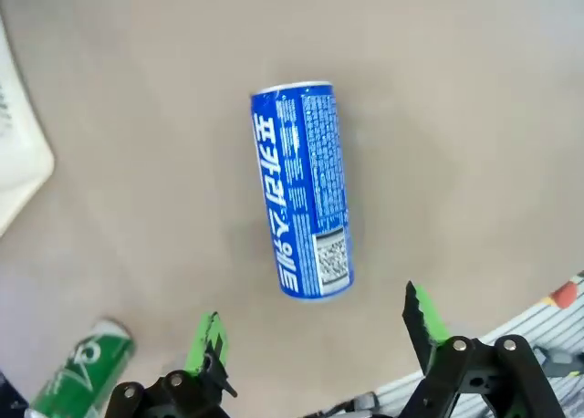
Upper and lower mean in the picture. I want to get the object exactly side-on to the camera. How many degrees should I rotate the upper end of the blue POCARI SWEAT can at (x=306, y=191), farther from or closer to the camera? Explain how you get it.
Ends: upper (x=296, y=83); lower (x=315, y=300)
Axis, lower to upper (right, down, forward): (-0.10, -0.97, -0.24)
Result: turn it farther from the camera by 12°
